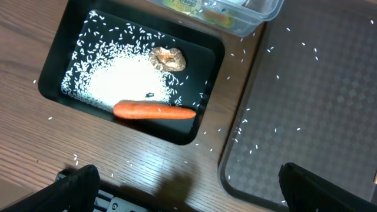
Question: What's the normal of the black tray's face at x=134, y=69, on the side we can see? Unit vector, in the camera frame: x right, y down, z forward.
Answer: (0.00, -0.03, -1.00)

